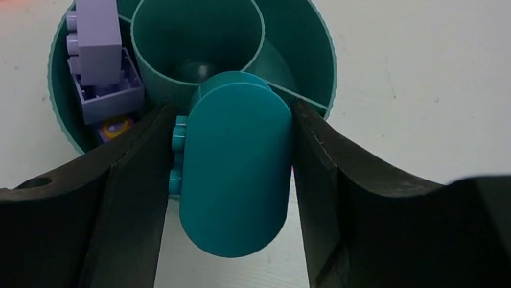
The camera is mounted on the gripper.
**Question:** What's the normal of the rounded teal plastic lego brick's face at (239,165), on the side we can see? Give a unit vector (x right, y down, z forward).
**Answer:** [0.11, 0.33, -0.94]

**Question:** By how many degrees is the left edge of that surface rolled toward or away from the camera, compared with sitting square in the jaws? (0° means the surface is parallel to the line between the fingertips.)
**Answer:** 5 degrees toward

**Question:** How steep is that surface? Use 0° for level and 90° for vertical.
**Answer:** 36 degrees

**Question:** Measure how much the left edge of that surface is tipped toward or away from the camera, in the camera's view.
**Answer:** 4 degrees toward

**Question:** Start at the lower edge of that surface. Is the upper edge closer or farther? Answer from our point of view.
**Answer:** closer

